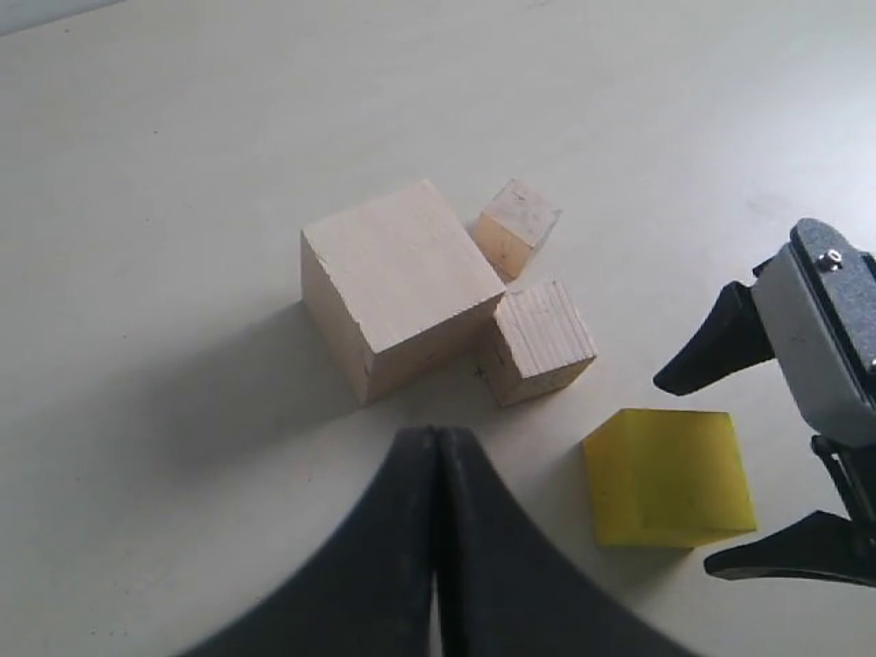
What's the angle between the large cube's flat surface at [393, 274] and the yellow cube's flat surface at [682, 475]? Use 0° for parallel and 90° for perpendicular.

2 degrees

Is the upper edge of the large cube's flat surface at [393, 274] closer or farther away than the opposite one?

farther away

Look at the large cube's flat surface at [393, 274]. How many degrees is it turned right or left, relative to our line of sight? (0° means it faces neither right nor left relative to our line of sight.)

right by 7 degrees

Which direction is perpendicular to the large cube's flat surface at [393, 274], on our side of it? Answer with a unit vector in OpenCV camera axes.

(0.17, -0.44, -0.88)

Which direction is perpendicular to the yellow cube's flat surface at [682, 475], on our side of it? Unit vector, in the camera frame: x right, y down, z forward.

(0.14, -0.42, -0.90)

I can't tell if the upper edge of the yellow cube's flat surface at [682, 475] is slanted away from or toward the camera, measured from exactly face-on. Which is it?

away from the camera

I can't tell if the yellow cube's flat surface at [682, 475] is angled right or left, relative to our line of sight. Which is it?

right

